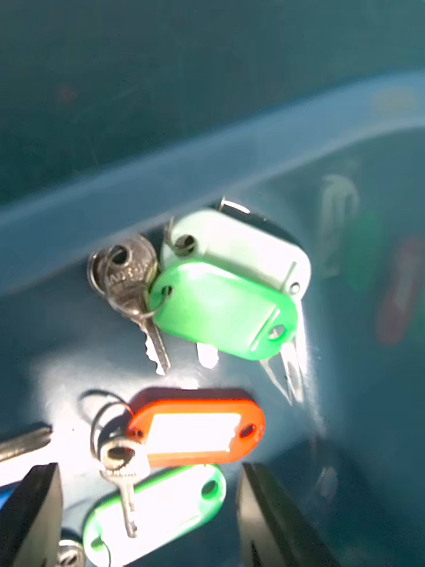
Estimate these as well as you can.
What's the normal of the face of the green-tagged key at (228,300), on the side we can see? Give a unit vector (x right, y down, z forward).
(0.42, 0.36, -0.83)
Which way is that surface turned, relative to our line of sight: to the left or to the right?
Right
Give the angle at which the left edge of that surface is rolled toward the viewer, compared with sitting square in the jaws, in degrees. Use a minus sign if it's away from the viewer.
16
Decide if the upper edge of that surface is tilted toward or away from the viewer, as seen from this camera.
Toward
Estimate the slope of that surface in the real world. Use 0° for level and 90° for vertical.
3 deg
